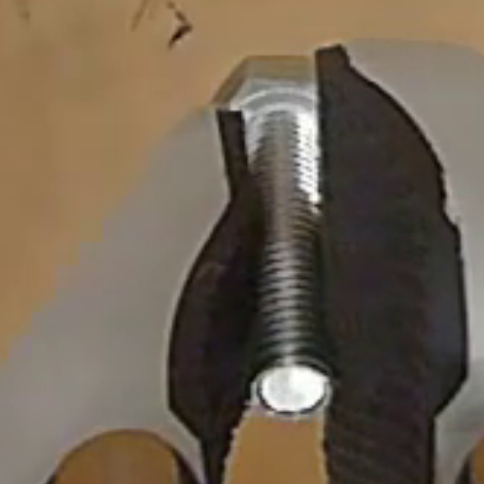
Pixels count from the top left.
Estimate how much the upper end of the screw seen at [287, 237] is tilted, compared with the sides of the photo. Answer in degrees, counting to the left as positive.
4
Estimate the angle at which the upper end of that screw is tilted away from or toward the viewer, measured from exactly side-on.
4 degrees away from the viewer
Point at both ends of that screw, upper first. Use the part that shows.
[275, 58] and [300, 418]
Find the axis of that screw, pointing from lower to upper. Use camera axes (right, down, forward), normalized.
[-0.07, -1.00, 0.07]
